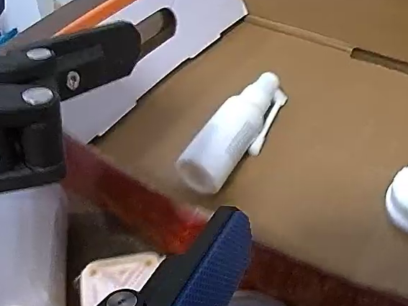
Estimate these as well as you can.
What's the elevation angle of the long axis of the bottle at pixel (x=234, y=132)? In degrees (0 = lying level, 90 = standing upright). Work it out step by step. Ends: upper (x=281, y=80); lower (x=188, y=185)
Axis, lower to upper (right, down, forward): [0.55, -0.59, 0.59]
Up: [-0.16, -0.70, -0.70]
Result: 5°
